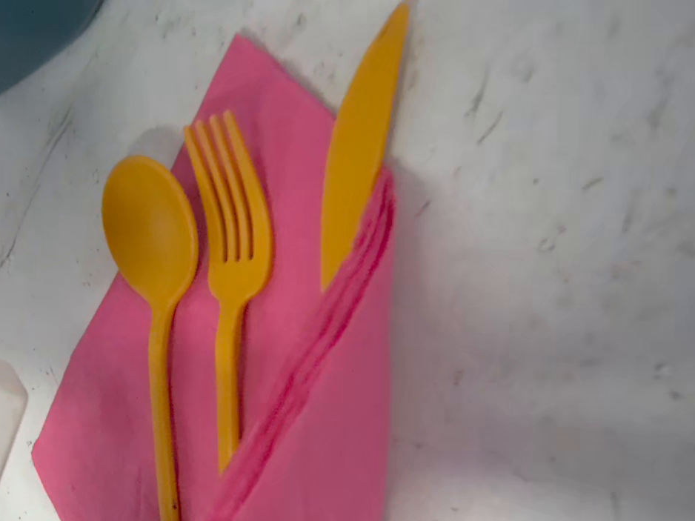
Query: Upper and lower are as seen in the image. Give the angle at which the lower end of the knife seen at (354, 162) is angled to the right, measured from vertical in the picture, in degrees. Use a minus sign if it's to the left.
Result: -14
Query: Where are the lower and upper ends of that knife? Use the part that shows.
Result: (323, 290) and (393, 2)
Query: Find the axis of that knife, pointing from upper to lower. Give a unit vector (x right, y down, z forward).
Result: (-0.21, 0.98, -0.02)
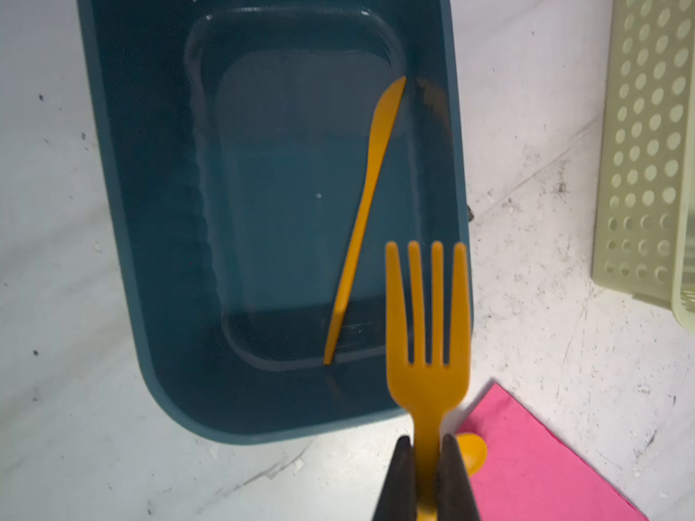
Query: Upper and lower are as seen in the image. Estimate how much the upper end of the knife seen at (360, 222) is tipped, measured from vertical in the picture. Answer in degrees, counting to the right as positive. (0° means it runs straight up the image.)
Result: 13
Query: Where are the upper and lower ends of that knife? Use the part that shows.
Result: (395, 73) and (327, 365)
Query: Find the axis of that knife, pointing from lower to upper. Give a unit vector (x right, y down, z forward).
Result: (0.24, -0.97, -0.05)
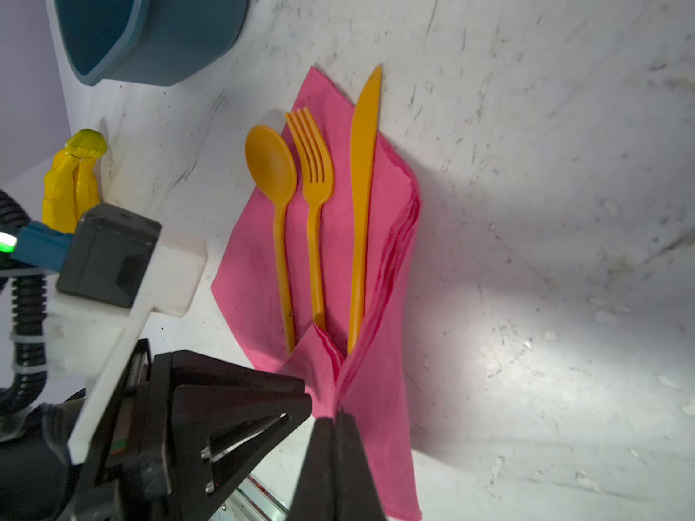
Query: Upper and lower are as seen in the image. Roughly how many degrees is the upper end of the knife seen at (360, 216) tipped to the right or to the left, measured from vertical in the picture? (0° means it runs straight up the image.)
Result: To the right by 2 degrees.
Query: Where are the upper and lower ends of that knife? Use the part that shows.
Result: (365, 64) and (356, 352)
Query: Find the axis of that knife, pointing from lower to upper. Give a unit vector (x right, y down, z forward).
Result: (0.03, -0.97, -0.22)
